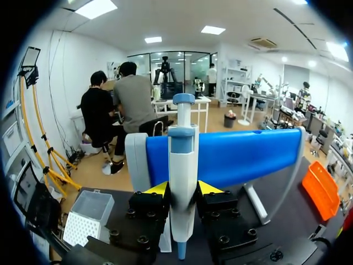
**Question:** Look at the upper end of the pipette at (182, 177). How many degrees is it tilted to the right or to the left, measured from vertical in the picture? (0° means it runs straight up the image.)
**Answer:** Right by 1°

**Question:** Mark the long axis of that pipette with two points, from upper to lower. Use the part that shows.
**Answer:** (184, 93) and (180, 259)

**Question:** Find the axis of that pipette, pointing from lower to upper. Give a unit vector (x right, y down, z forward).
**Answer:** x=0.01, y=-1.00, z=-0.03

